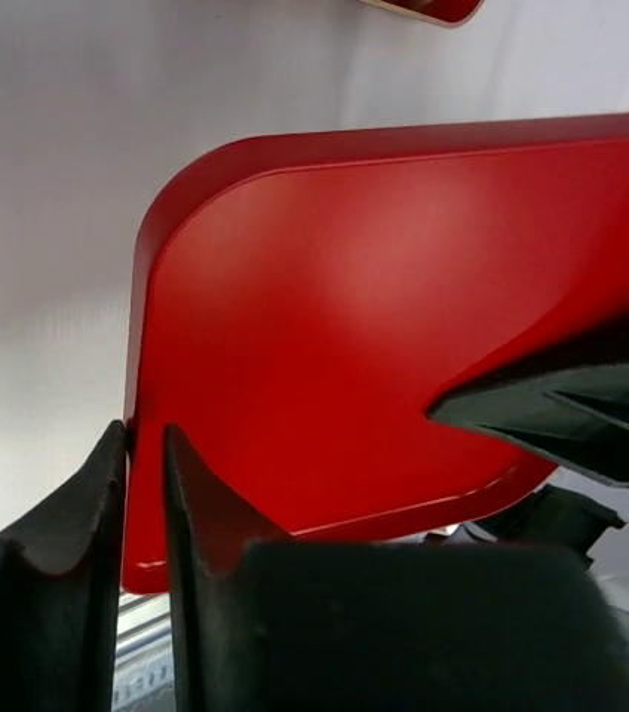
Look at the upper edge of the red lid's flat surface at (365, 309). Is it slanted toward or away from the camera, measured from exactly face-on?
Toward.
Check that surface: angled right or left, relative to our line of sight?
Right.
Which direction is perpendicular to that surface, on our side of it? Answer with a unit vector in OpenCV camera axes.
x=0.43, y=0.68, z=-0.59
